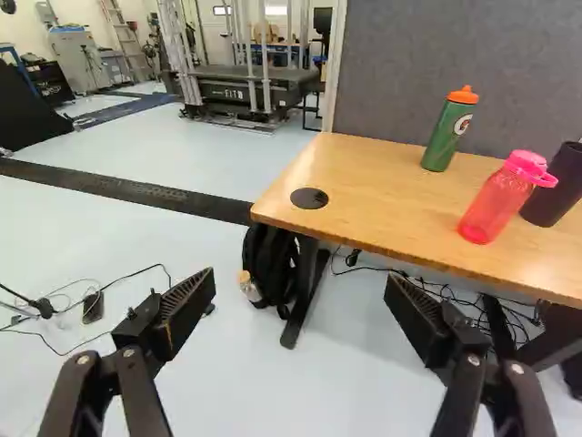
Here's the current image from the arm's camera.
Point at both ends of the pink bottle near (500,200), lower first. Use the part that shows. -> (468,240) and (536,153)
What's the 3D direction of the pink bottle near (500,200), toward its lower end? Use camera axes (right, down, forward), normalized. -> [-0.01, 0.76, 0.66]
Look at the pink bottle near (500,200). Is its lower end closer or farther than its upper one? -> farther
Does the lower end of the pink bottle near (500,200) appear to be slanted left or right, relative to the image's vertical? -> left
